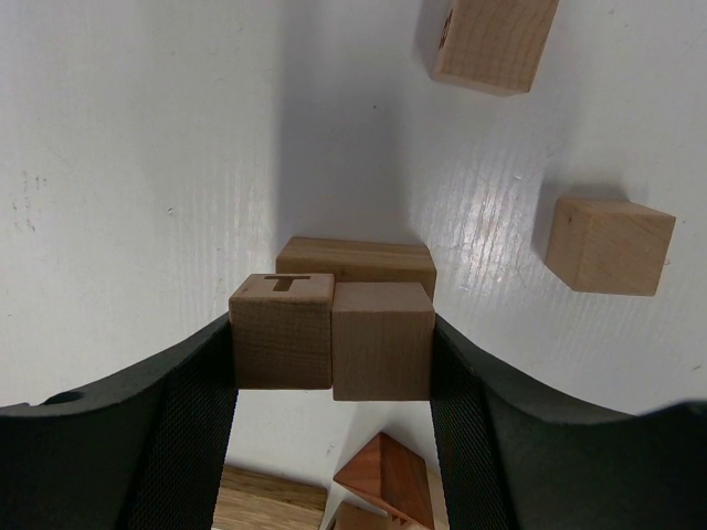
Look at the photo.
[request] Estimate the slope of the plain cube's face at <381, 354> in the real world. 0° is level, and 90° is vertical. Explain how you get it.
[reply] Normal (right, down, forward): x=0.01, y=0.21, z=-0.98
Up: x=-0.05, y=0.34, z=-0.94
Result: 8 degrees
